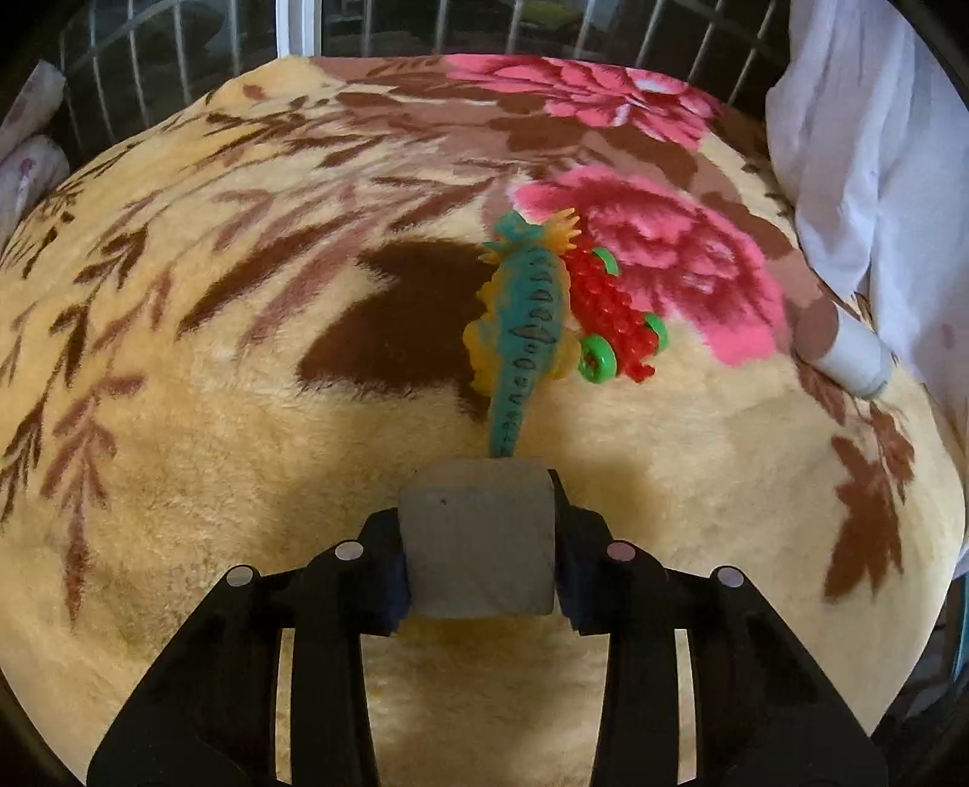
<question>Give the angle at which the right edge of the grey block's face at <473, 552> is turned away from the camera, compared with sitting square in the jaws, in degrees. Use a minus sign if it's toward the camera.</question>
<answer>-3</answer>
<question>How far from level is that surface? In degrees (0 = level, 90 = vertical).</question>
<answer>18°</answer>
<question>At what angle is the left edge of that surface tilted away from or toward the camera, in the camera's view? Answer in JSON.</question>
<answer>{"direction": "away", "degrees": 5}</answer>
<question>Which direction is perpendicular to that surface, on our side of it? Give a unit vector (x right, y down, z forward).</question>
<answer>x=-0.05, y=-0.19, z=-0.98</answer>
